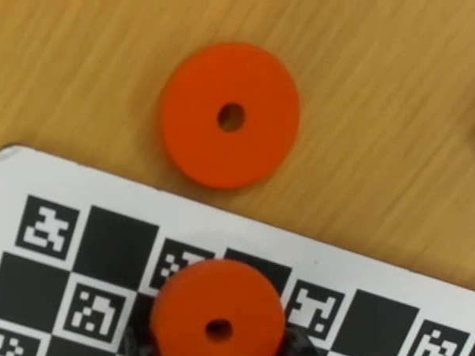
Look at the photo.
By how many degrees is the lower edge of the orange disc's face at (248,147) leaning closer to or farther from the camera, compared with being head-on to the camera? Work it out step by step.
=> Normal (right, down, forward): (0.17, 0.14, -0.98)
Result: 5° farther
